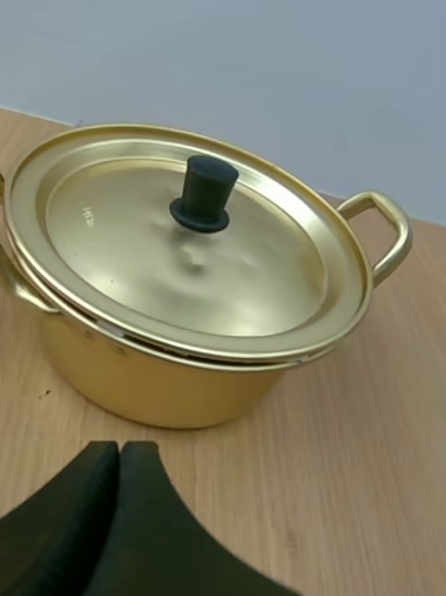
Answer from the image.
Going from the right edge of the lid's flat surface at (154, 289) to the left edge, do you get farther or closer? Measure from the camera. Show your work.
Normal (right, down, forward): (0.32, -0.71, -0.62)
Result: Closer

